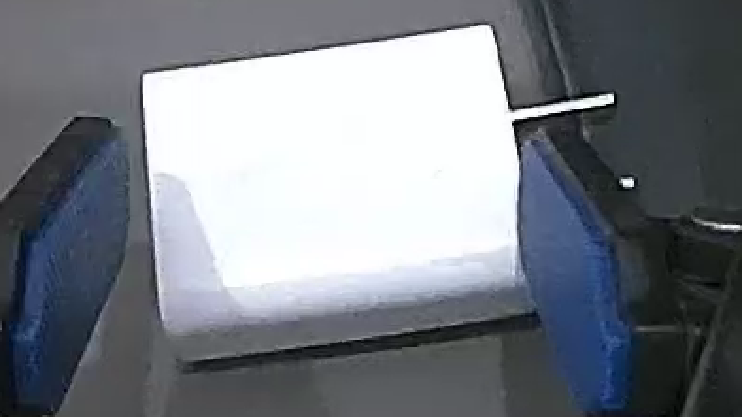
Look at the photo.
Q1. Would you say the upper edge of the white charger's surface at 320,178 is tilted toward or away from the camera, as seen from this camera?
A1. away

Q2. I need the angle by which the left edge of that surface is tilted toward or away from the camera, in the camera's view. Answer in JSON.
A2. {"direction": "away", "degrees": 4}

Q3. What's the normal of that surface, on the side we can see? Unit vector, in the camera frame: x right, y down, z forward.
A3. (-0.03, -0.33, -0.94)

